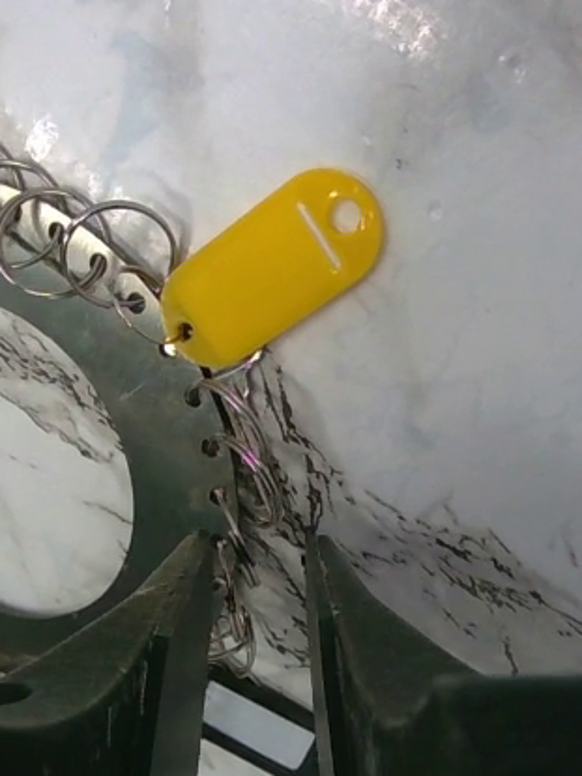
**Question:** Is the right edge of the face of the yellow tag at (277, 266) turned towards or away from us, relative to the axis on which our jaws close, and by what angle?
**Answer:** towards by 13°

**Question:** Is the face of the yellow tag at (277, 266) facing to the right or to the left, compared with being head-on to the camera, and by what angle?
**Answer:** left by 14°

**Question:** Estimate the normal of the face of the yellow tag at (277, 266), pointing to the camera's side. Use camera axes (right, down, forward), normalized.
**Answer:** [-0.22, 0.24, -0.94]

